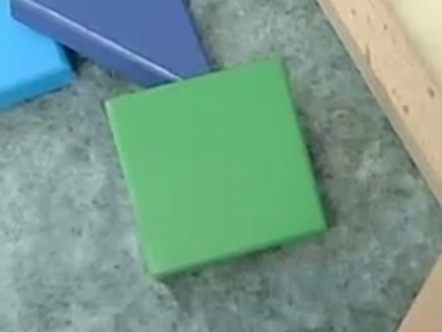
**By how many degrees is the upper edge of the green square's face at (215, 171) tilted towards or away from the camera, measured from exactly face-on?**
12 deg away

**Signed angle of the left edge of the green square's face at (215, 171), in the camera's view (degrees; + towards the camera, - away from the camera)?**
-4

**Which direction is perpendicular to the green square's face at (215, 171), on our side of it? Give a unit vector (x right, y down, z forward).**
[-0.07, -0.21, -0.97]

